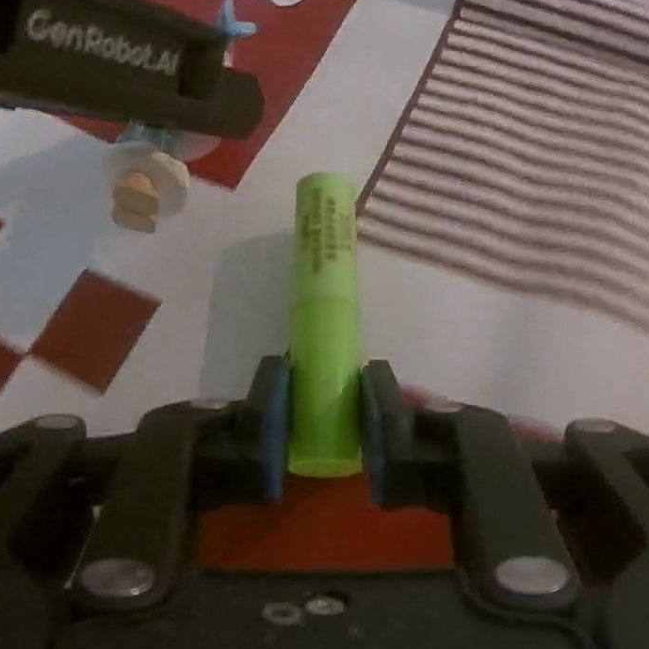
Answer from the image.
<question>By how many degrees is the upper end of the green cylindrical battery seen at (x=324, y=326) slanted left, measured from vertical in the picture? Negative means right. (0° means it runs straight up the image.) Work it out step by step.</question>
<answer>Ends: upper (x=328, y=172); lower (x=320, y=478)
Result: -1</answer>
